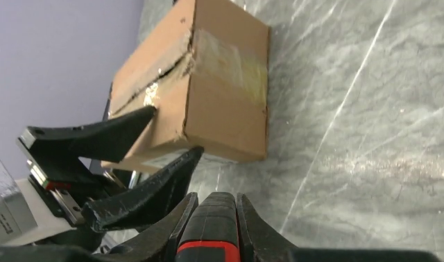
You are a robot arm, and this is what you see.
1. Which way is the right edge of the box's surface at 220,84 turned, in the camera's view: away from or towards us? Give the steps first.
Normal (right, down, forward): x=0.60, y=-0.20, z=-0.77
Result: Away from us
